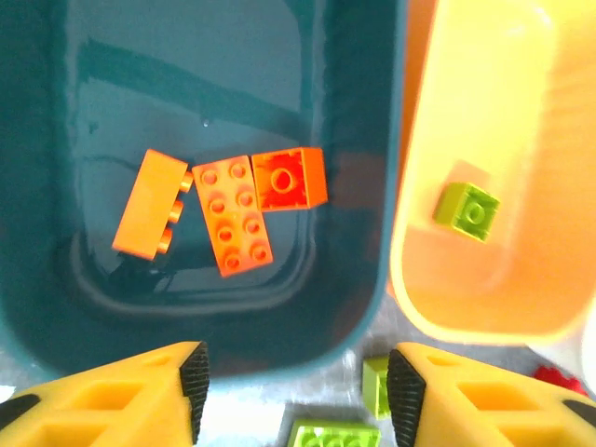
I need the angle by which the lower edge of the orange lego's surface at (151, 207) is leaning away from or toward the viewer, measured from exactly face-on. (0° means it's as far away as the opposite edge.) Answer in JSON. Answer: {"direction": "away", "degrees": 5}
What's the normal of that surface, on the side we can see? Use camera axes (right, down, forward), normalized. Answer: [0.34, 0.13, -0.93]
